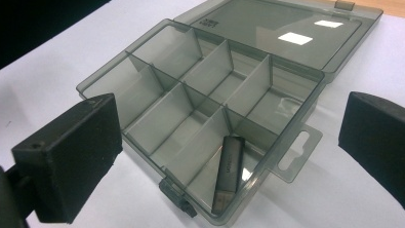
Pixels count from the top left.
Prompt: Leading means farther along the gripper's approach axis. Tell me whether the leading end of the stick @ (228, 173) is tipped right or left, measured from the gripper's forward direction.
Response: right

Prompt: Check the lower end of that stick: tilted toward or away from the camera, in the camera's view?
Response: toward

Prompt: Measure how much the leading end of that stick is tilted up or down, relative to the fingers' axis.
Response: 37° up

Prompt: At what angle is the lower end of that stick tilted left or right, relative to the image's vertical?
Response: 10° left

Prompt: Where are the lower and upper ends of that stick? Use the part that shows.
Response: (221, 215) and (235, 136)

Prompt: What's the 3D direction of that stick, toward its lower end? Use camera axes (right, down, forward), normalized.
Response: [-0.24, 0.82, -0.52]

